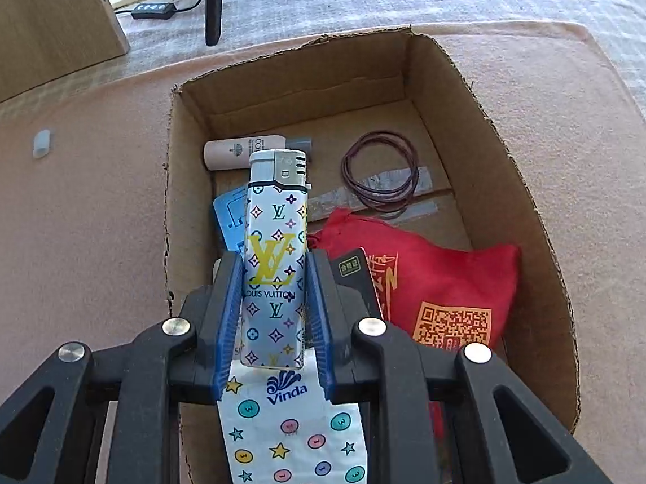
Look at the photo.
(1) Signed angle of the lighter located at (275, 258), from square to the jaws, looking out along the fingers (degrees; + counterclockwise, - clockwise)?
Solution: -1
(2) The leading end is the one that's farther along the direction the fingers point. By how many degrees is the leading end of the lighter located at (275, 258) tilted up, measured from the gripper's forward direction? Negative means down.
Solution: 56
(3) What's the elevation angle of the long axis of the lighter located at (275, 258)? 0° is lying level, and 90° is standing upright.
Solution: 12°
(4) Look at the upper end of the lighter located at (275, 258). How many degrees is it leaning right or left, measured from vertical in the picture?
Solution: 1° right
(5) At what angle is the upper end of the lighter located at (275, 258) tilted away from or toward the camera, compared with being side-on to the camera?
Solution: 5° away from the camera
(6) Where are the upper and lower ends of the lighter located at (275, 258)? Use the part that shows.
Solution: (277, 149) and (273, 367)
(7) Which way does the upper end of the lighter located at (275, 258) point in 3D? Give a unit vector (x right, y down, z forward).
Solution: (-0.01, -0.99, 0.13)
